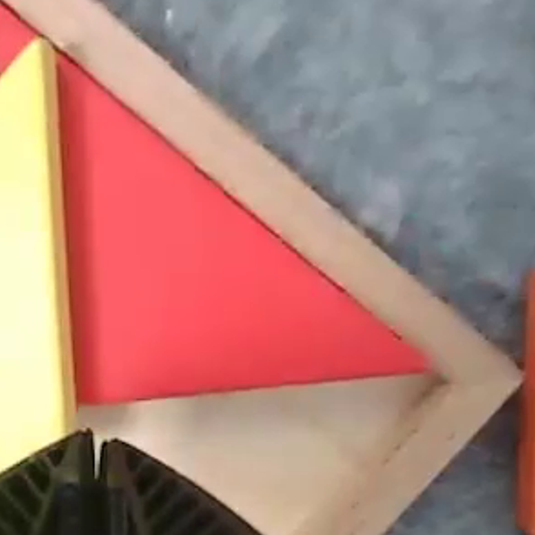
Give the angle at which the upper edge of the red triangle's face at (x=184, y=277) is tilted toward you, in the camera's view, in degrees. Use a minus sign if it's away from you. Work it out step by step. Normal (right, down, forward): [0.15, 0.06, -0.99]
Result: 4
